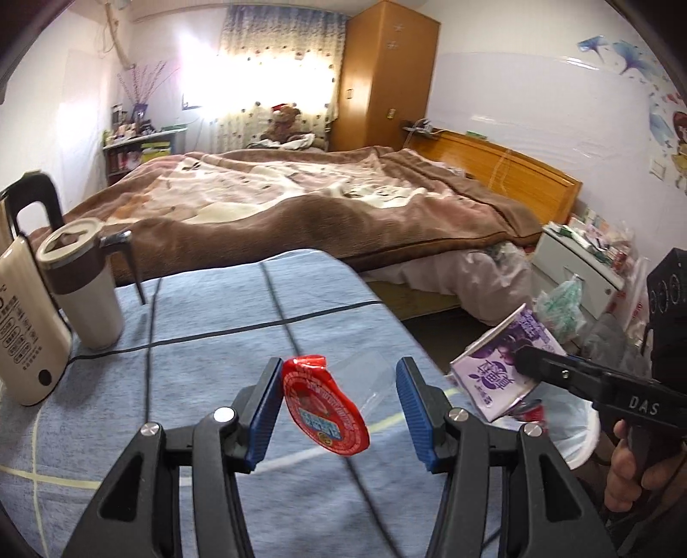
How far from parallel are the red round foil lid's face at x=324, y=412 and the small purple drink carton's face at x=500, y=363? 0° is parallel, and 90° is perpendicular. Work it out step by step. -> Normal (right, down, forward): (-0.59, 0.23, -0.77)
Other normal: (-0.43, -0.49, -0.76)
Result: 44 degrees
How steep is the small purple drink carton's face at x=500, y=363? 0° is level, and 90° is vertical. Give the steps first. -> Normal (right, down, forward): (-0.43, -0.49, -0.76)
Up: (0.14, -0.82, -0.55)
Result: 40 degrees
